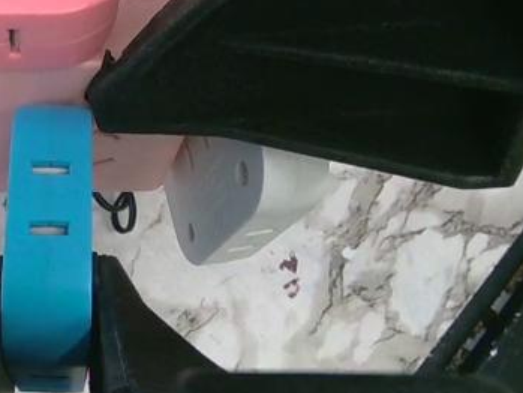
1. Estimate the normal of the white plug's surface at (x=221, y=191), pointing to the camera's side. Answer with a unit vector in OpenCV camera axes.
[-0.84, 0.15, -0.53]
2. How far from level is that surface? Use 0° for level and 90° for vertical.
89°
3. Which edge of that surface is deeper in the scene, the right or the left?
The left edge
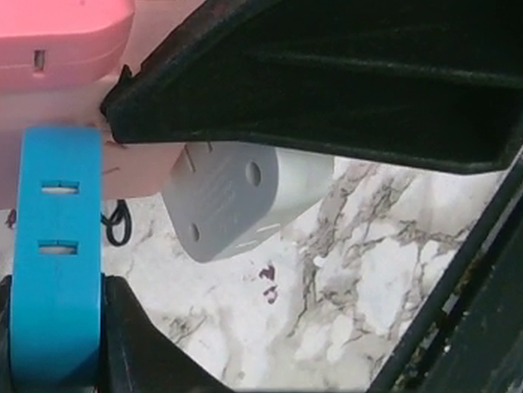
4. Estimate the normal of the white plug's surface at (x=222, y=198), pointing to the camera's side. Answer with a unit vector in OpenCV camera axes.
[-0.75, 0.24, -0.61]
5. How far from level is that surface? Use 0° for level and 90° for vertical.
88°
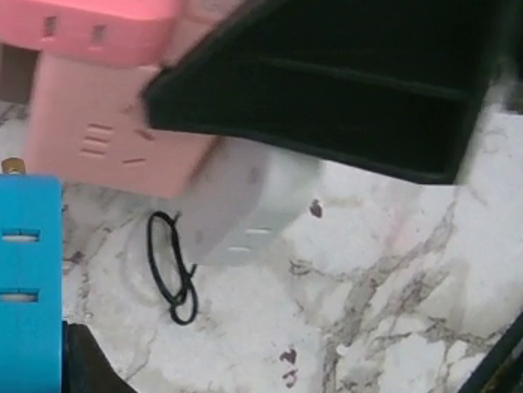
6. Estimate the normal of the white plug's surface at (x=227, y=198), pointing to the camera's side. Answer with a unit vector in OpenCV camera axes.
[-0.85, -0.02, -0.53]
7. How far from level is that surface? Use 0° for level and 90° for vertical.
87°
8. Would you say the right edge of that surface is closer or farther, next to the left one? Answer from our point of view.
Closer
